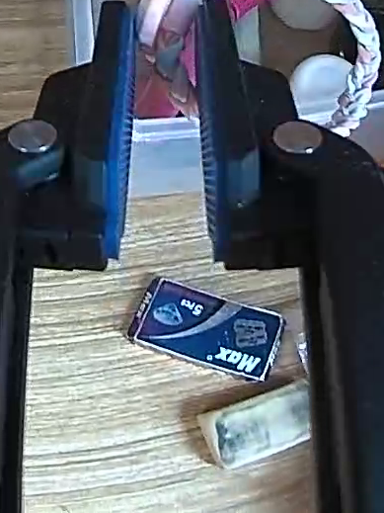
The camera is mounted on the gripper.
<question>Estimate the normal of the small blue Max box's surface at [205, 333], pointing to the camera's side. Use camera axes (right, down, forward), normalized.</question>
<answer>[0.16, -0.25, -0.96]</answer>
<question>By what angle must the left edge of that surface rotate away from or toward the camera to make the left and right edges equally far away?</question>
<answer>Turn it away from the camera by 11°.</answer>
